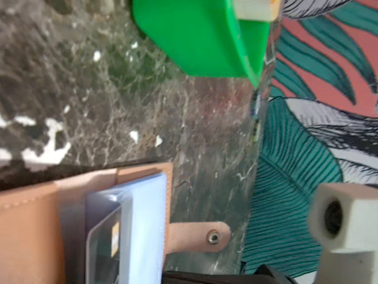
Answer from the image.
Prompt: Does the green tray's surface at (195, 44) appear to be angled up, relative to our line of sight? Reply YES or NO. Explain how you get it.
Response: Normal (right, down, forward): [-0.29, 0.96, -0.04]
Result: NO

